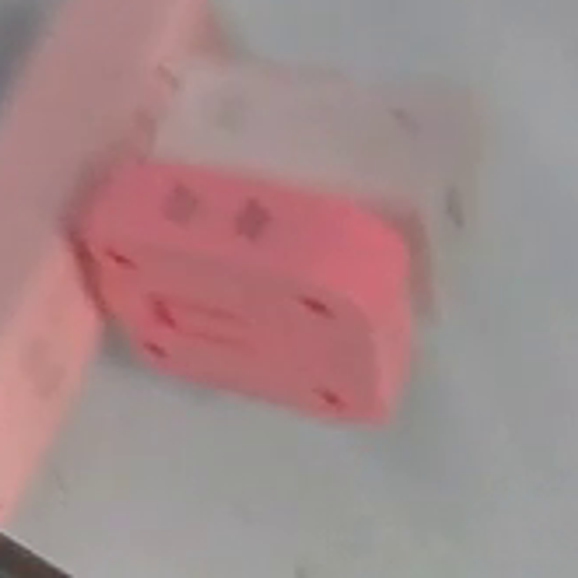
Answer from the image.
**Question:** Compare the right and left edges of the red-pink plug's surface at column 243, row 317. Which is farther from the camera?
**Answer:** left

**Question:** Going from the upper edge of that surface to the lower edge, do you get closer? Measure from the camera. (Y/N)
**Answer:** N

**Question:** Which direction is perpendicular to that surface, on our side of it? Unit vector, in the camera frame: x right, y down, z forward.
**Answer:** (-0.27, 0.85, -0.46)

